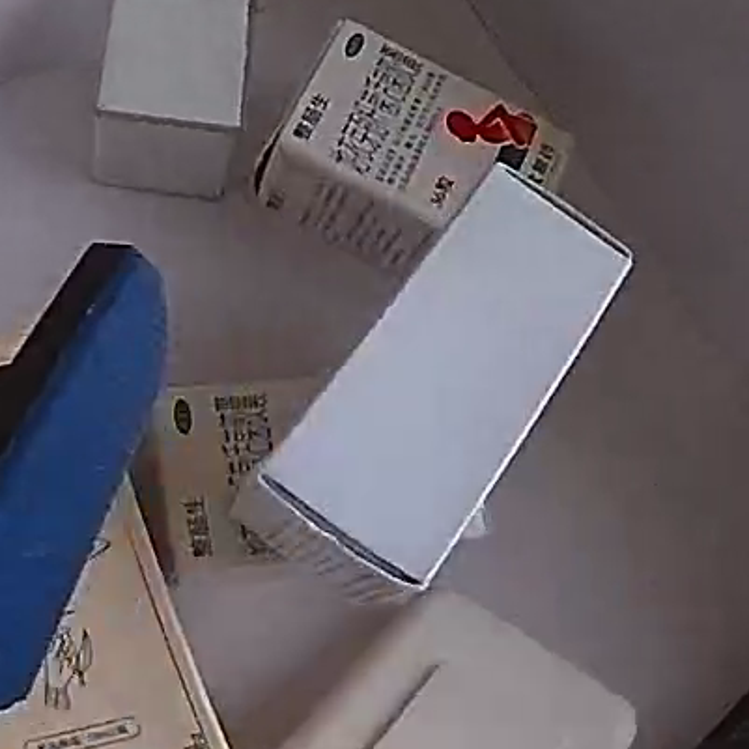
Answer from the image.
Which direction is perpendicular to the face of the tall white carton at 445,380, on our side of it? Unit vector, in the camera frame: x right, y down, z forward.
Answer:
[0.19, -0.23, -0.96]
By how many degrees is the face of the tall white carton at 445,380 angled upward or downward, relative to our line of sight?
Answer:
13 degrees up
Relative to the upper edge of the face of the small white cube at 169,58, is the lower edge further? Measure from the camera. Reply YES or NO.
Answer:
NO
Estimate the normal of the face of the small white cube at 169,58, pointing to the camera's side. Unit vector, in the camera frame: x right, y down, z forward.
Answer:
[0.17, -0.22, -0.96]
